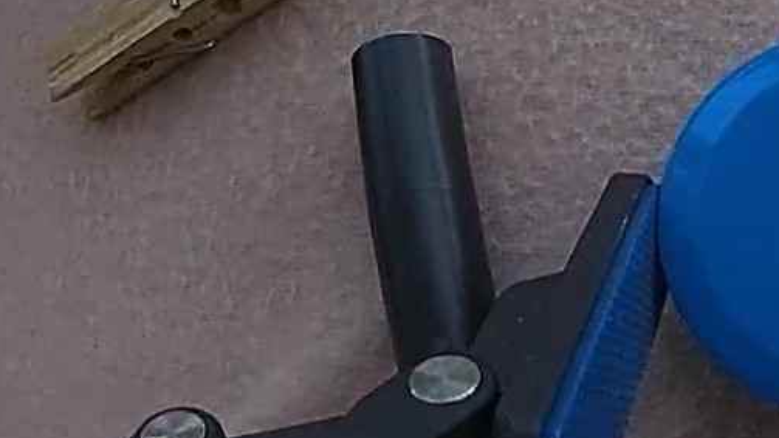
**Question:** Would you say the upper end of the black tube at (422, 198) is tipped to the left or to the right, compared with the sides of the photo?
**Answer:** Left.

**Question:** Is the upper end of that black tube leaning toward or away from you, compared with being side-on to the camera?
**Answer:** Away.

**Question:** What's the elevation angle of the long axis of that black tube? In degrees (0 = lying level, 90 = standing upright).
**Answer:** 0 degrees.

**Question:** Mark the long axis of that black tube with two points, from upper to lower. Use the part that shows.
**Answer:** (401, 33) and (452, 362)

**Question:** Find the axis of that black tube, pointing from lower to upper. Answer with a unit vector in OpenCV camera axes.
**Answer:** x=-0.12, y=-0.96, z=0.26

